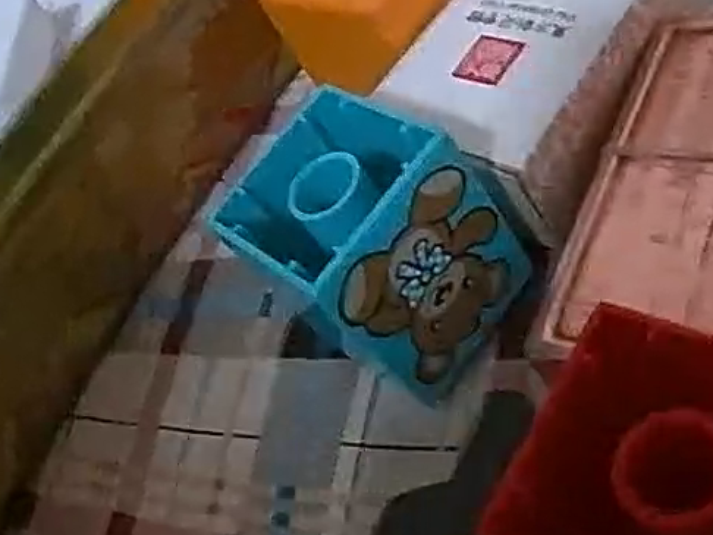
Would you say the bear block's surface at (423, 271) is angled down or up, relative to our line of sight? down
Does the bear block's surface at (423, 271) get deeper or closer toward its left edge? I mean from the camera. closer
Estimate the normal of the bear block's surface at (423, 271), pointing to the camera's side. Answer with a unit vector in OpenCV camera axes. (0.61, 0.36, -0.70)
